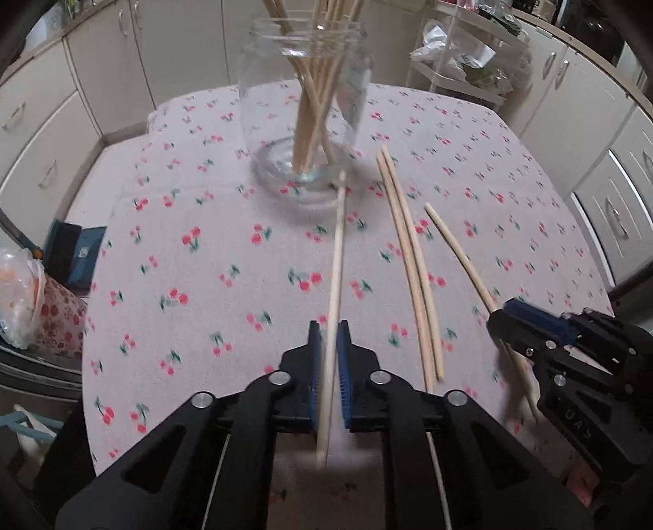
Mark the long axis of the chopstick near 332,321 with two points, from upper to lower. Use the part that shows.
343,170 and 319,469
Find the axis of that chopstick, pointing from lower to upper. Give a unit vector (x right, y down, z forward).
[0.08, -0.88, 0.47]
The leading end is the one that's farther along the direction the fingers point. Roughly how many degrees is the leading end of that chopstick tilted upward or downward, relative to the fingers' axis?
Up by 46 degrees
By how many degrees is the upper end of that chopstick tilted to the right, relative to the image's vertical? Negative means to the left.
5
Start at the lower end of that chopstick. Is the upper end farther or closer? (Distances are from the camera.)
Farther
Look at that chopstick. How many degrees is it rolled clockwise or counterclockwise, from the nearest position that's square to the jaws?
CW by 7 degrees
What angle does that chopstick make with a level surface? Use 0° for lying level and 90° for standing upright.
1 degree
